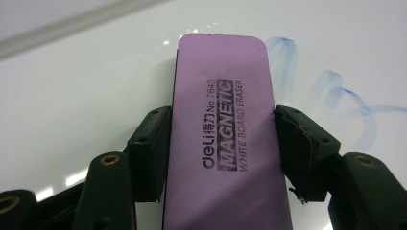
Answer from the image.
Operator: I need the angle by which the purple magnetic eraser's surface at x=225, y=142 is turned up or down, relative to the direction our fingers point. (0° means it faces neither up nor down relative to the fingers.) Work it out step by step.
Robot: Normal (right, down, forward): (0.05, -0.38, -0.92)
Fingers: (0.00, -0.32, 0.95)
Result: 41 degrees up
